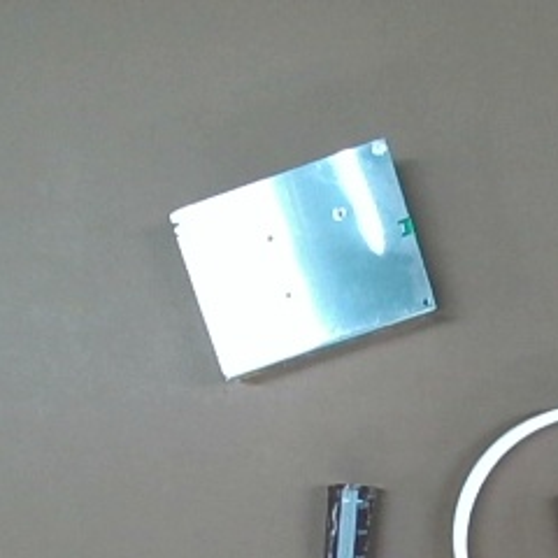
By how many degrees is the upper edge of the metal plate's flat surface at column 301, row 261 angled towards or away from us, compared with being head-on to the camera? 8 degrees away
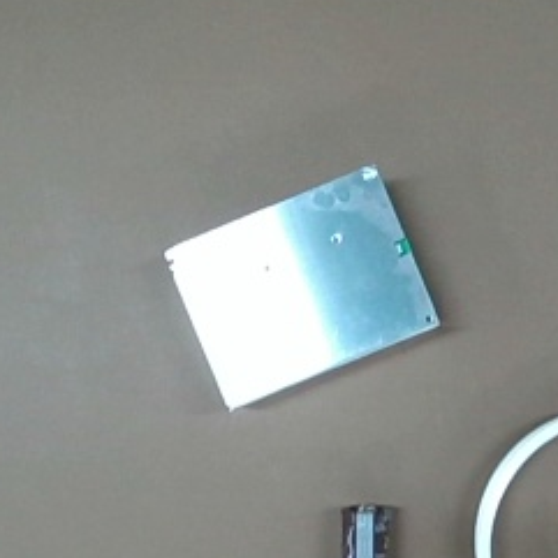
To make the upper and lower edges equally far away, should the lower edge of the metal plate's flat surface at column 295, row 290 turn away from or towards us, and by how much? Turn it 4 degrees away from us
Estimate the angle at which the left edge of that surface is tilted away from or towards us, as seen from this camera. 6 degrees away
